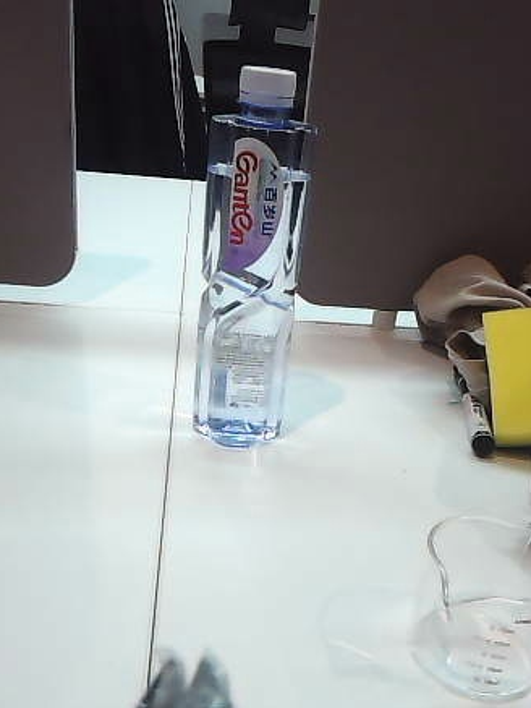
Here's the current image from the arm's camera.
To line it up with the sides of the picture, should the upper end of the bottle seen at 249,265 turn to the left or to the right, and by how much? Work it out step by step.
Ends: upper 262,67; lower 237,446
Result: turn it 4° to the left
